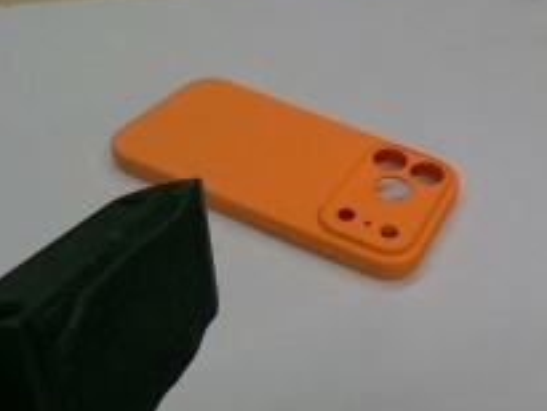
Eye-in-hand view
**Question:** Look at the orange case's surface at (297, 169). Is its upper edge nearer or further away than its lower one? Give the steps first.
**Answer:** Normal (right, down, forward): [-0.06, -0.71, -0.70]
Result: Further away.

